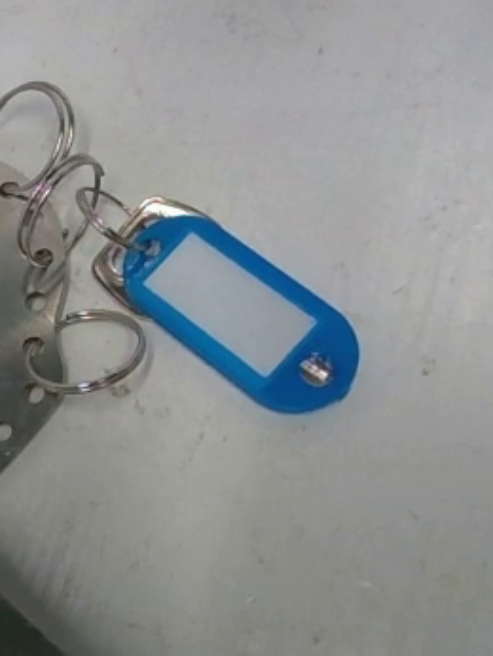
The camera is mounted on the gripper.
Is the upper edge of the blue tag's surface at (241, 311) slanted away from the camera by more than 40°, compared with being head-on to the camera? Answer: no
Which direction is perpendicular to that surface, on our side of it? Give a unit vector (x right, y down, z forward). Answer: [0.11, -0.39, -0.91]
